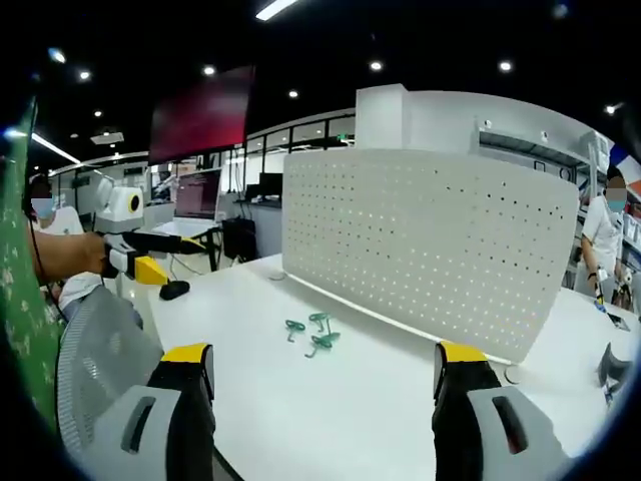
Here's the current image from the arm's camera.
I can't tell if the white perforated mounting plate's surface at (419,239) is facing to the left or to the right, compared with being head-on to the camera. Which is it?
to the left
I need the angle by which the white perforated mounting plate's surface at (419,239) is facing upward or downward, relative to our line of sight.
downward by 10°
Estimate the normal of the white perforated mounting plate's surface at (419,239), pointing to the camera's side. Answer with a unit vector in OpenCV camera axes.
x=-0.66, y=0.17, z=-0.73
